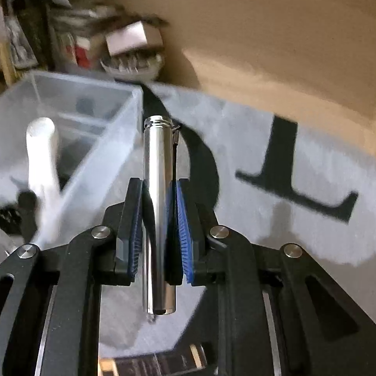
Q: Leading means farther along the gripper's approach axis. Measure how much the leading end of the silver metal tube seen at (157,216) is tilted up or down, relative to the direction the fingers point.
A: 47° up
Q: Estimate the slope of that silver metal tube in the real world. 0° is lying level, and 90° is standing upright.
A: 21°
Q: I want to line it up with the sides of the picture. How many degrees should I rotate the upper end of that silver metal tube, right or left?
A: Turn it 1° left
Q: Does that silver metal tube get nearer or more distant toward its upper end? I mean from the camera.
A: More distant
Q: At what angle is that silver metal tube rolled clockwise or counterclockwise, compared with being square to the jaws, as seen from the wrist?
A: 1° clockwise
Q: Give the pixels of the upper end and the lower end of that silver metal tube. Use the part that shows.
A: (159,116) and (155,314)
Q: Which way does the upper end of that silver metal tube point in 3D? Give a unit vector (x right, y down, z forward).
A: (-0.03, -0.97, 0.24)
